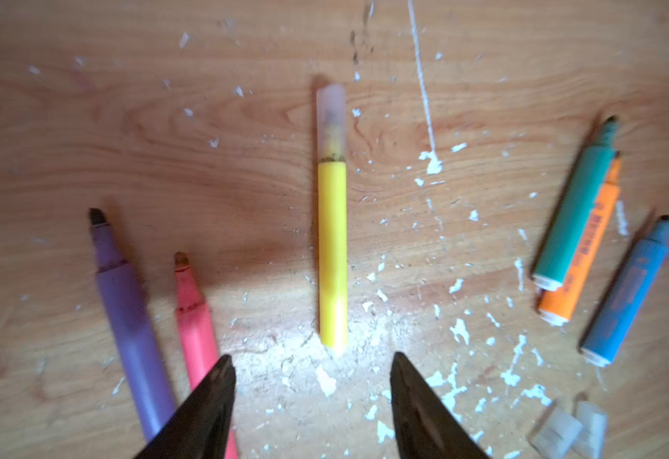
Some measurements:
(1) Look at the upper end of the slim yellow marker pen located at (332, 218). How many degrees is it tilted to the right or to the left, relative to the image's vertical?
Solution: 0°
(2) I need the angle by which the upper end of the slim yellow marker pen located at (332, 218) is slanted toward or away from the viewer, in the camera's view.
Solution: 5° toward the viewer
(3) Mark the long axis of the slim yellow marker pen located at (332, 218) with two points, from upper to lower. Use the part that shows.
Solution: (332, 84) and (332, 351)
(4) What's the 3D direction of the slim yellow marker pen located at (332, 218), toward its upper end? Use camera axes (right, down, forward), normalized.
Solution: x=0.00, y=-0.99, z=-0.10
